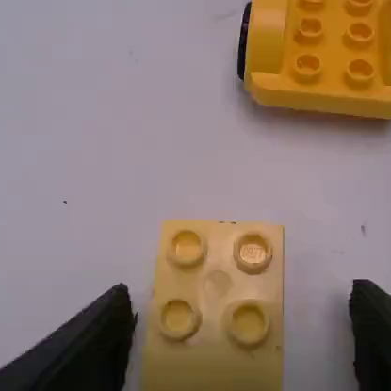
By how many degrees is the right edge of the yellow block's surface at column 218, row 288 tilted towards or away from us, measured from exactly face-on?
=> 7° towards
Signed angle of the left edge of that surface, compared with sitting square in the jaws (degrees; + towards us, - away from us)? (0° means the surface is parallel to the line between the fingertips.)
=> -4
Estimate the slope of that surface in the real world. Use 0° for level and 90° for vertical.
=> 6°
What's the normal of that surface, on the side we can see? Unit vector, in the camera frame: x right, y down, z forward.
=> (-0.18, -0.28, -0.94)
